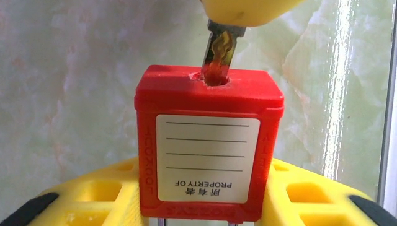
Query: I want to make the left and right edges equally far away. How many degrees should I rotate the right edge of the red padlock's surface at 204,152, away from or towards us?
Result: turn it 2 degrees towards us
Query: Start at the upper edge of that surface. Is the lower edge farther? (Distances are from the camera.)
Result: yes
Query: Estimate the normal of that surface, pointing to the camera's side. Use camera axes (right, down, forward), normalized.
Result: (0.01, 0.50, -0.87)
